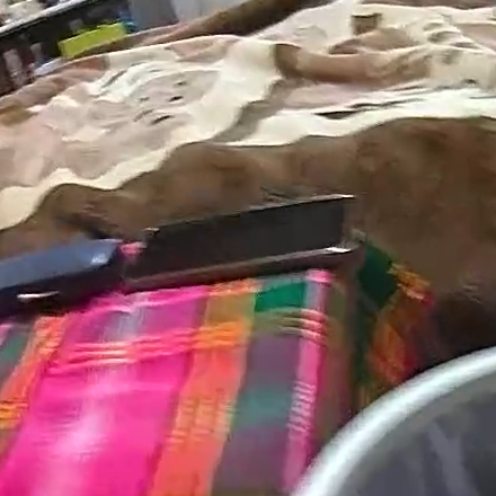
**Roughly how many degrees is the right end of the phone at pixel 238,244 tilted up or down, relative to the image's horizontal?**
Up by 10 degrees

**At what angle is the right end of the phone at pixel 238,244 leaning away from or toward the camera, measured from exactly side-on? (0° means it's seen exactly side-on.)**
Toward by 16 degrees

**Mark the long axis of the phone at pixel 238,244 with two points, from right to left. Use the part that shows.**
356,225 and 122,266

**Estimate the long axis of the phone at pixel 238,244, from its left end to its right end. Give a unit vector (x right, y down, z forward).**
x=0.95, y=-0.16, z=-0.26

